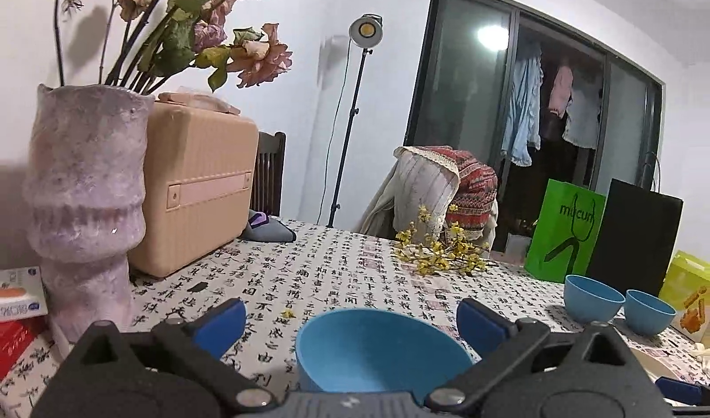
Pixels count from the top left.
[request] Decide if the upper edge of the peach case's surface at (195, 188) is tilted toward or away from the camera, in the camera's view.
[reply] toward the camera
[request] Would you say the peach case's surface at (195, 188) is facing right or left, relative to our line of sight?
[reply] right
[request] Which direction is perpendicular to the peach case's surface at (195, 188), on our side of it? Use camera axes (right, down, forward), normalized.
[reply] x=0.97, y=0.21, z=-0.08
